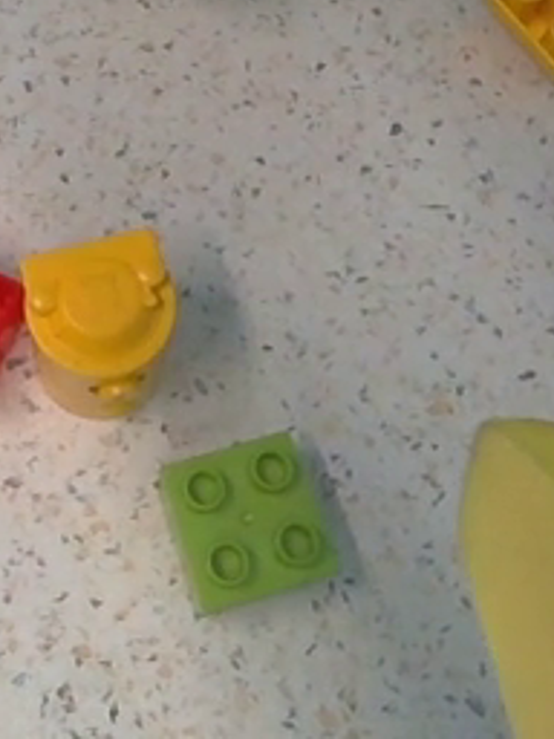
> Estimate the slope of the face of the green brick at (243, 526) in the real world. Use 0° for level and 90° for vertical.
2 degrees
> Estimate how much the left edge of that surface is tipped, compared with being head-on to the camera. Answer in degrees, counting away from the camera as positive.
-8
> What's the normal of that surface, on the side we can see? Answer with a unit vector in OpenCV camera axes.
[0.17, -0.24, -0.96]
